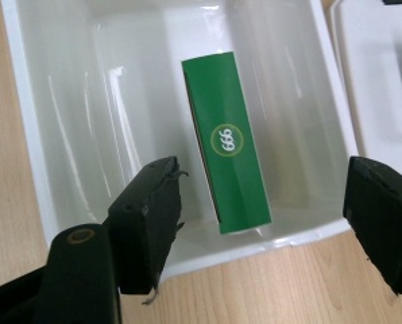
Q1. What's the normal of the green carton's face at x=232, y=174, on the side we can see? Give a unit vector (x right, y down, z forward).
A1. x=-0.08, y=-0.02, z=-1.00

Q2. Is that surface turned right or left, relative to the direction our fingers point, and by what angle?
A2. Right by 3°.

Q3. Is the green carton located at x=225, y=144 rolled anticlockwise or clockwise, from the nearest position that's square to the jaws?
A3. Anticlockwise.

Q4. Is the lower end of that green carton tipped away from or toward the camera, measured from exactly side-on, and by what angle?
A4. Toward by 7°.

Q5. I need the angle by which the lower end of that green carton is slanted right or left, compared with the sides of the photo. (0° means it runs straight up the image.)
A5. Right by 14°.

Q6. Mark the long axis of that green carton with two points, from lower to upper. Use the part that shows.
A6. x=246, y=229 and x=204, y=57

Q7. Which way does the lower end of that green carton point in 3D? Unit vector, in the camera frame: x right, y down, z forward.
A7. x=0.23, y=0.97, z=-0.08

